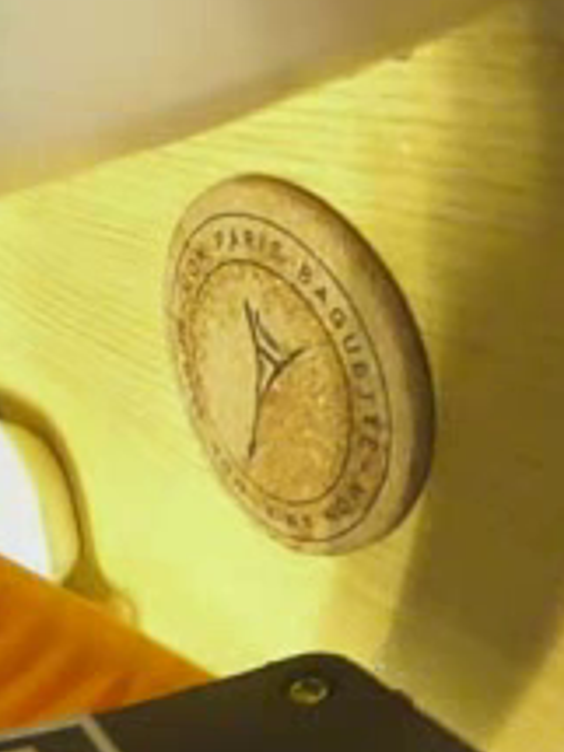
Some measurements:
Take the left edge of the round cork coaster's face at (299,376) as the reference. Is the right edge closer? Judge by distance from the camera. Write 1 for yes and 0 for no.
1
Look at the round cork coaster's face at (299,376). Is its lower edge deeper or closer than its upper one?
deeper
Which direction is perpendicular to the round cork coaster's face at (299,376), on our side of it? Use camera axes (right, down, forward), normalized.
x=-0.81, y=0.33, z=-0.48
